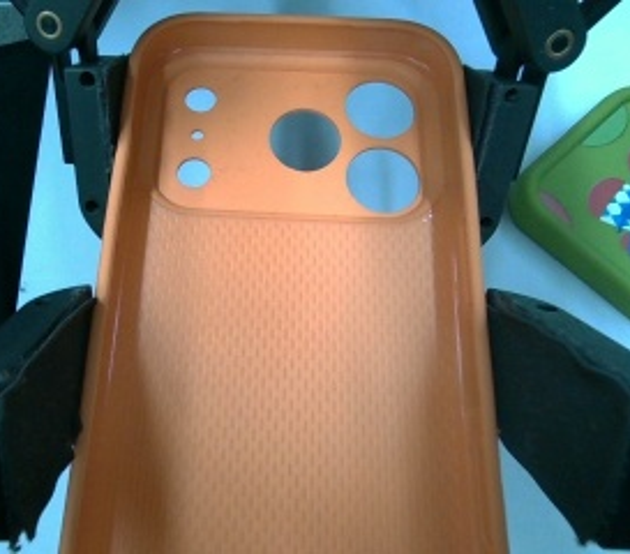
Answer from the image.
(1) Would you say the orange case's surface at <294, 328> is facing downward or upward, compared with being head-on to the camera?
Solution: upward
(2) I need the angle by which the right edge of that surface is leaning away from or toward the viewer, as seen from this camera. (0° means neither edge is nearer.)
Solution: 5 degrees away from the viewer
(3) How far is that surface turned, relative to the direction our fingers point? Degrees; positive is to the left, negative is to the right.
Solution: 2
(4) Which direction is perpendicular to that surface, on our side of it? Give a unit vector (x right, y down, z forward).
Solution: (0.13, -0.32, -0.94)
